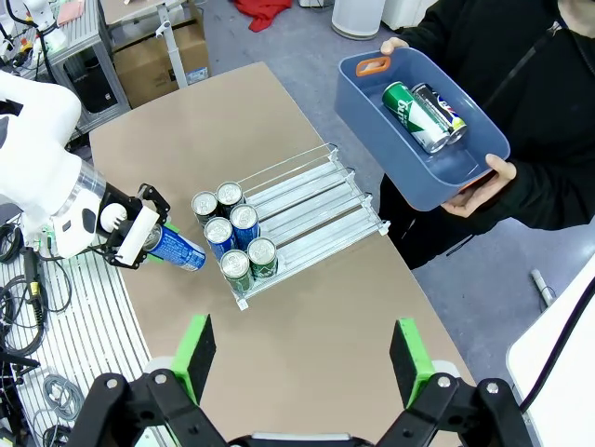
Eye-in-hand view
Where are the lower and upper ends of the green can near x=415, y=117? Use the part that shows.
x=441, y=148 and x=387, y=87
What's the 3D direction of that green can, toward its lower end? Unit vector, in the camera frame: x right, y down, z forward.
[0.53, 0.80, -0.29]
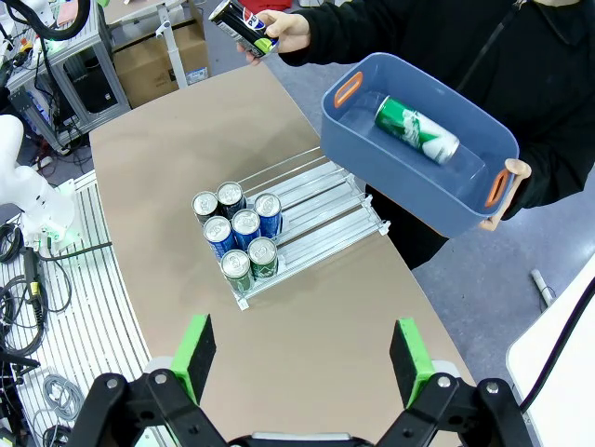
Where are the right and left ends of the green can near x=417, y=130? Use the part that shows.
x=453, y=155 and x=379, y=107
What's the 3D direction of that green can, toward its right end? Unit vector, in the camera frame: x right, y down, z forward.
[0.79, 0.57, -0.22]
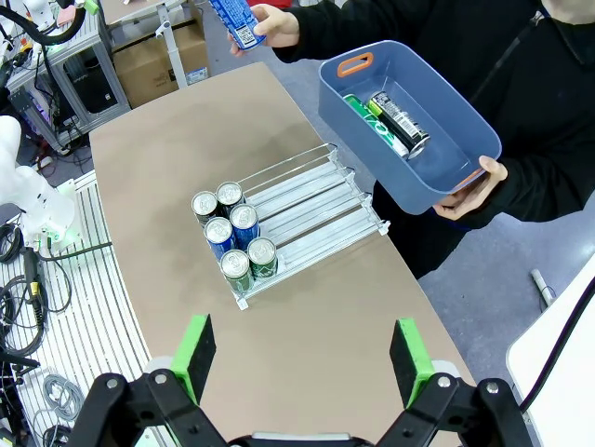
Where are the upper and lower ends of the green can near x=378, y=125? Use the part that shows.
x=346, y=94 and x=408, y=157
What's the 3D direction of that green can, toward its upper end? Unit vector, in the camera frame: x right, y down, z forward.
[-0.61, -0.76, 0.22]
